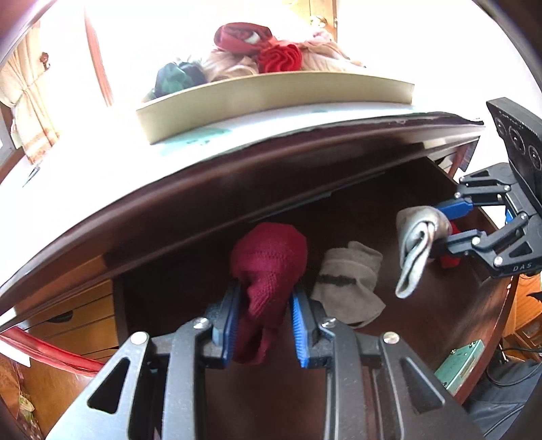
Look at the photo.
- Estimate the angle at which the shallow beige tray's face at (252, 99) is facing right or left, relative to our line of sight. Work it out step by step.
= Normal (right, down, forward): [0.40, 0.68, -0.61]
Result: right by 20 degrees
